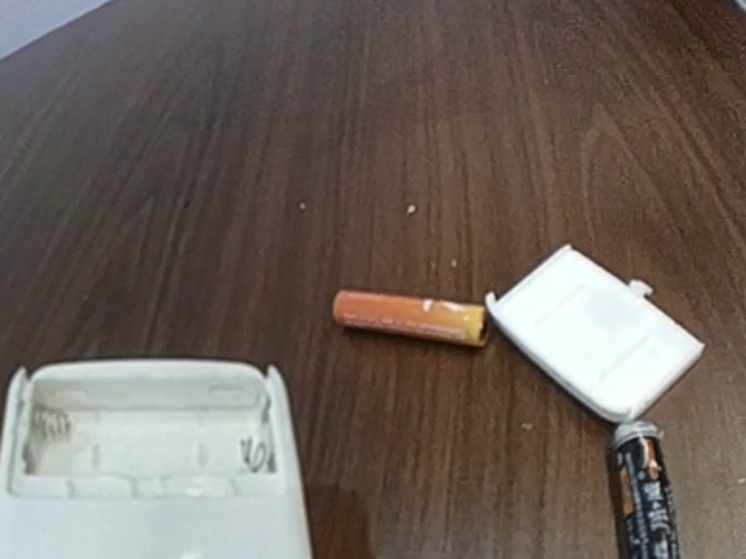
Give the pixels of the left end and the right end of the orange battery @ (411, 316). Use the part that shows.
(333, 305) and (488, 328)

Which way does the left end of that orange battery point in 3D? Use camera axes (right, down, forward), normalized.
x=-0.89, y=-0.08, z=0.46

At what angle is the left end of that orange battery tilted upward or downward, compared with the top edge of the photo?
8 degrees upward

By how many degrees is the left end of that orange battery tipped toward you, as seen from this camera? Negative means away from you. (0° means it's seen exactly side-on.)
-24

